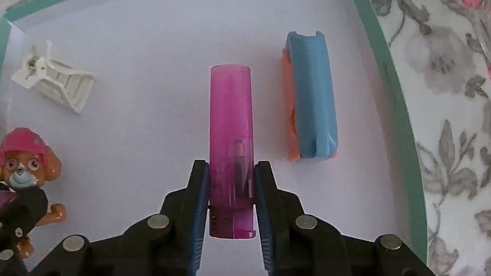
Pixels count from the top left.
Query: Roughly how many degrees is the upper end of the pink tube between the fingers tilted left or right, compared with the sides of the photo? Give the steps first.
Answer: Ends: upper column 232, row 64; lower column 230, row 239
Result: 1° right
